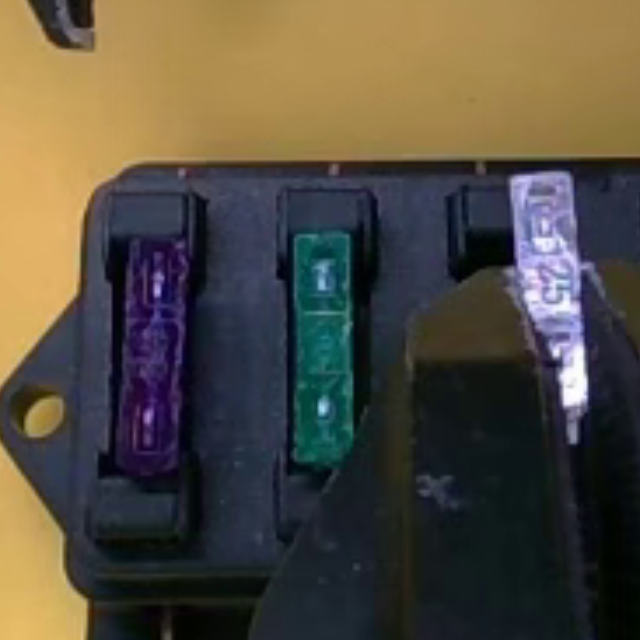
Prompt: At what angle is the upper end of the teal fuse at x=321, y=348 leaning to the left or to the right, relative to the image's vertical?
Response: 0 degrees

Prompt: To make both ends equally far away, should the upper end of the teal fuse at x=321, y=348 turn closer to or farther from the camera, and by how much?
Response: turn it 10 degrees closer to the camera

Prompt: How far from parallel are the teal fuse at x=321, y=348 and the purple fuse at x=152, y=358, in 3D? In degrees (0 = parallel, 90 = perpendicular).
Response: 6 degrees

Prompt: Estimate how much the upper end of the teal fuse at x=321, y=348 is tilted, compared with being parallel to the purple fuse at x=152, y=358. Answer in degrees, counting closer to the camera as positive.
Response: 6

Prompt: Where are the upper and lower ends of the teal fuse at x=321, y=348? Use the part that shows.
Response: x=321, y=232 and x=321, y=466

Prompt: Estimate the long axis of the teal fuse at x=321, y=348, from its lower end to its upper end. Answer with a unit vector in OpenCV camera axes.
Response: (-0.01, -0.98, 0.19)

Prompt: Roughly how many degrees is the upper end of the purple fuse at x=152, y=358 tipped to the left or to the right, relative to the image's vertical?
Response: 4 degrees right

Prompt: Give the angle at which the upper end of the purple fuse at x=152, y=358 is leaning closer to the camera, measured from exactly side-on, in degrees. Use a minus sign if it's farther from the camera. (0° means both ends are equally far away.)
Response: -16

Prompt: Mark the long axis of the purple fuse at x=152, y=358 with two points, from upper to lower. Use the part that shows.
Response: x=159, y=241 and x=144, y=477

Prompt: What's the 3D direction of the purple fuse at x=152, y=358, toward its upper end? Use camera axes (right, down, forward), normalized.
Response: (0.01, -0.96, 0.30)

